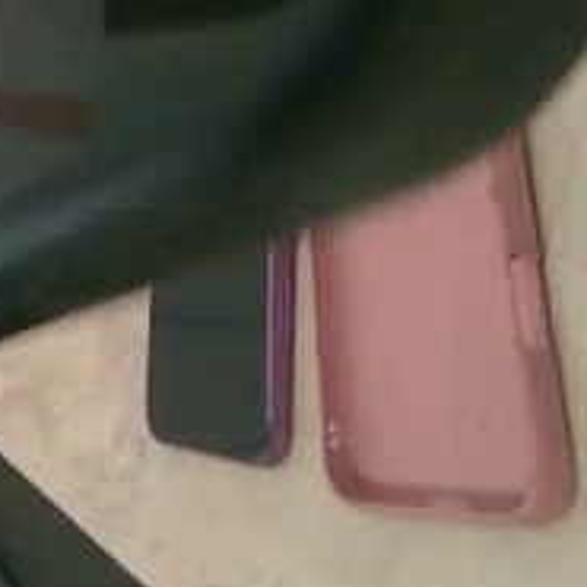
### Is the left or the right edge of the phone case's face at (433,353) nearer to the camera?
the right edge

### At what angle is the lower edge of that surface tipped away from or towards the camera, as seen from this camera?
5 deg towards the camera

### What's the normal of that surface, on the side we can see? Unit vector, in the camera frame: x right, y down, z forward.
(-0.79, -0.08, -0.61)

